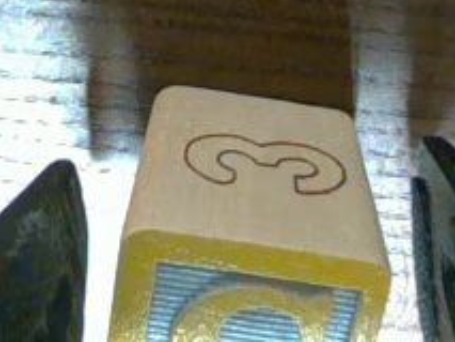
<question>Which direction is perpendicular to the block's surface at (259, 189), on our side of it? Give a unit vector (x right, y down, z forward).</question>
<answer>[0.11, -0.77, -0.63]</answer>
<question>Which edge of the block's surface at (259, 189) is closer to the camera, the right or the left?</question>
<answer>left</answer>
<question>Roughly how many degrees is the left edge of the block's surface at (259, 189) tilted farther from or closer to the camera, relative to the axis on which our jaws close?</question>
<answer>closer by 6 degrees</answer>
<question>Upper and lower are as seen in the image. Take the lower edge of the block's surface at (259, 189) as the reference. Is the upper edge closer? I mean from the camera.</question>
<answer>no</answer>
